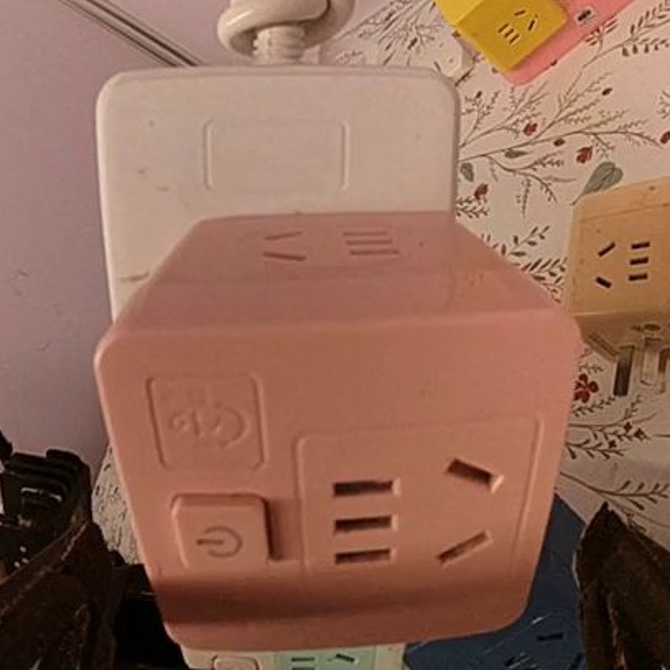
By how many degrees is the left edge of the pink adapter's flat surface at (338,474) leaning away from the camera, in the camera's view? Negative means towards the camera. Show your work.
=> Normal (right, down, forward): (0.09, 0.36, -0.93)
Result: -7
